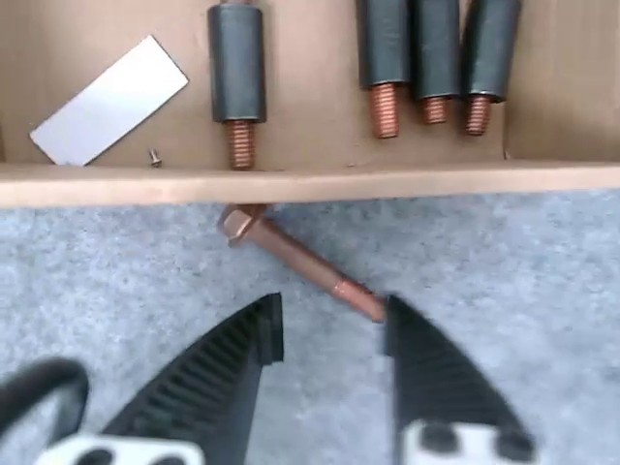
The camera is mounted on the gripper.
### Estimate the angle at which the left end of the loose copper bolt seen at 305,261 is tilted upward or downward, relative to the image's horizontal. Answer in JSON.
{"direction": "up", "degrees": 34}

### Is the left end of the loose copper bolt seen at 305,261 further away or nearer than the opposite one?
Nearer

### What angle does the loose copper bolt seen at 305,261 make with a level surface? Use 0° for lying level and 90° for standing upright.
4°

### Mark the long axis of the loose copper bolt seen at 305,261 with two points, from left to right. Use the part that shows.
225,207 and 385,316

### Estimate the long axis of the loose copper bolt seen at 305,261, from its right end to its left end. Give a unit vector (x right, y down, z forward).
x=-0.76, y=-0.55, z=-0.35

